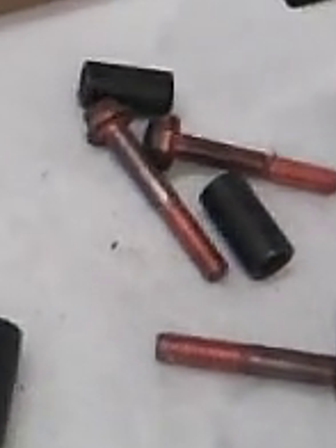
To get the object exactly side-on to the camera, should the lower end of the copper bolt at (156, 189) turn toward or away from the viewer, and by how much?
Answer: turn it 21 degrees away from the viewer
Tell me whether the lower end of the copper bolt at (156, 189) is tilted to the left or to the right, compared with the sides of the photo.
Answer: to the right
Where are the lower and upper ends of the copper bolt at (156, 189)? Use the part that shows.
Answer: (222, 276) and (92, 105)
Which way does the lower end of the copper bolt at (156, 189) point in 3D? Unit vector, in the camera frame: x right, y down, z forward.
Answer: x=0.58, y=0.75, z=-0.32
